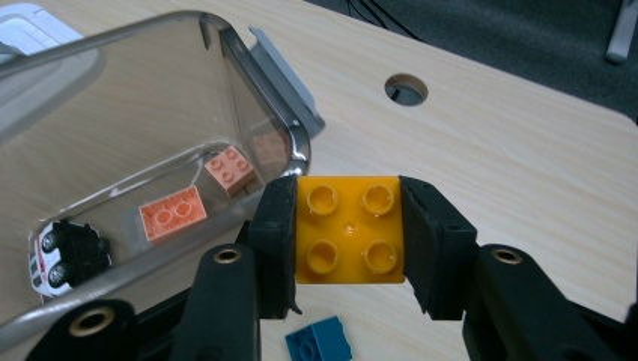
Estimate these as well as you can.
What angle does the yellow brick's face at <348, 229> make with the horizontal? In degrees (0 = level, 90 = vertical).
16°
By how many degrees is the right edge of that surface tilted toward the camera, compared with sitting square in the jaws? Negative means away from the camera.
2
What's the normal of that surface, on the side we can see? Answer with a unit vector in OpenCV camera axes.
[-0.02, -0.21, -0.98]
